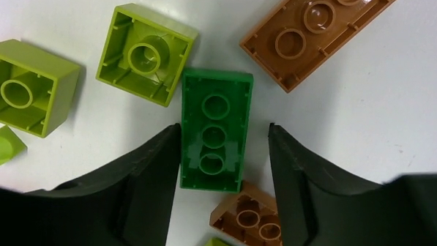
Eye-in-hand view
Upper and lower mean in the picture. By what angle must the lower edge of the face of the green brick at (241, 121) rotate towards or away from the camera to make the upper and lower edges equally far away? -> turn it towards the camera by 27°
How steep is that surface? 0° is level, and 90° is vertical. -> 2°
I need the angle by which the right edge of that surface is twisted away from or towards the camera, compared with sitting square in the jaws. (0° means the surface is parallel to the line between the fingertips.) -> 0°
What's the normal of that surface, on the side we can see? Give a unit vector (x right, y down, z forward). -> [-0.05, 0.45, -0.89]
